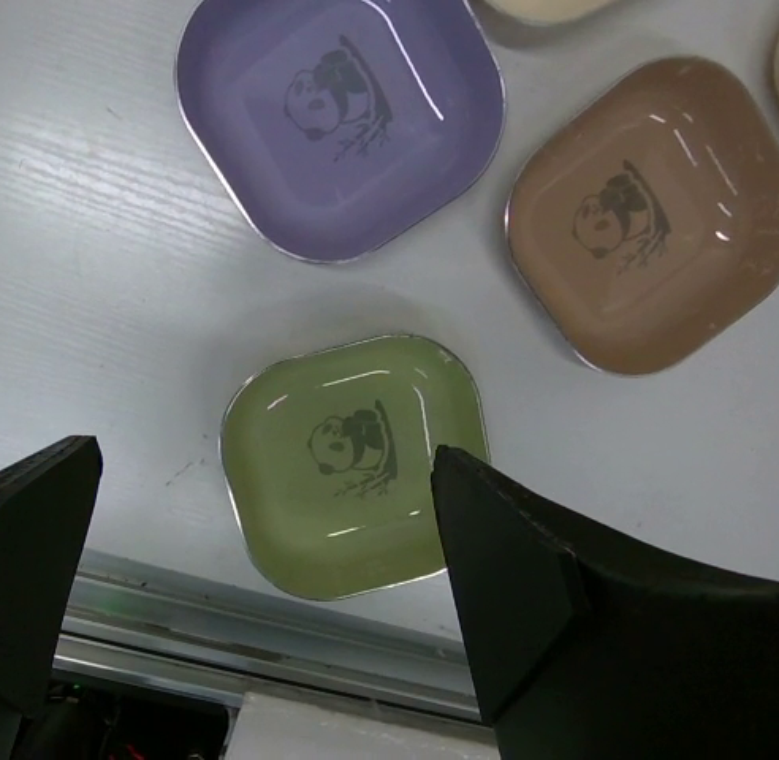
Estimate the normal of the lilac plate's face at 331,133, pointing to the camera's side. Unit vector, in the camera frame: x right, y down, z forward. (0.23, 0.20, -0.95)
